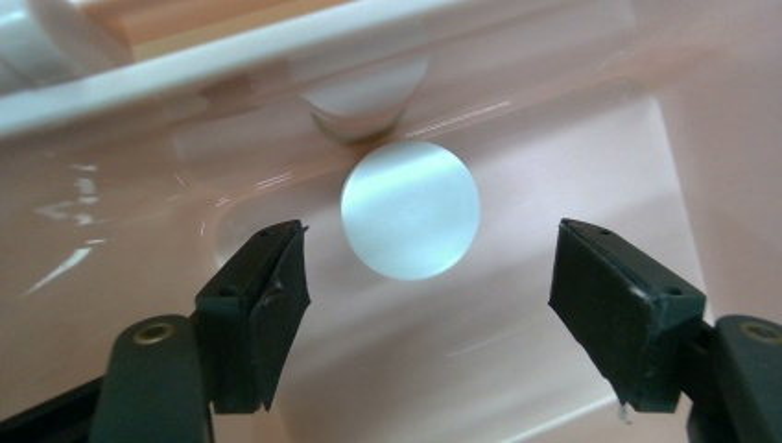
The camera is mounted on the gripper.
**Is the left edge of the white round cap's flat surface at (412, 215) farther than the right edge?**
Nope

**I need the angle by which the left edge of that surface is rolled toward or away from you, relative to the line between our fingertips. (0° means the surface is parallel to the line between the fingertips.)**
5° toward me

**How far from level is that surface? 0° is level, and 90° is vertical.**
2°

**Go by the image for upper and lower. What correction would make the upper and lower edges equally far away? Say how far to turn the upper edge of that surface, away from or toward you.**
Turn it 4° away from me

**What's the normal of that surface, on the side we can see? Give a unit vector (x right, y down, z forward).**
(0.09, 0.09, -0.99)

